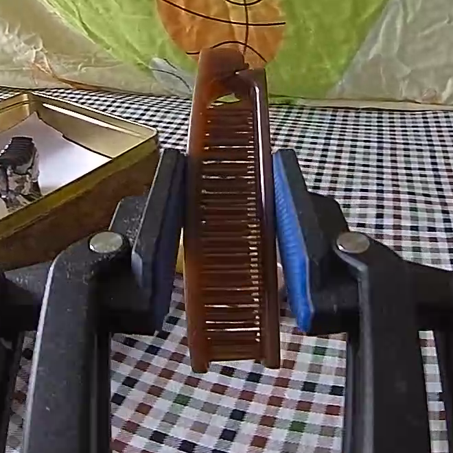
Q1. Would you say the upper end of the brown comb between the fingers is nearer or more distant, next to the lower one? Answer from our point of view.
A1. More distant

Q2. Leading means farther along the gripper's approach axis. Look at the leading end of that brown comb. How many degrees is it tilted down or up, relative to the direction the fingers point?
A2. Up by 38 degrees

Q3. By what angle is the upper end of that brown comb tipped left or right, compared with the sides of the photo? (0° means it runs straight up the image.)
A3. 0 degrees

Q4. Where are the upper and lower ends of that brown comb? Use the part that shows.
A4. x=230, y=48 and x=230, y=372

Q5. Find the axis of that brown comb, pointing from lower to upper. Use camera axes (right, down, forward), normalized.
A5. [0.00, -0.97, 0.23]

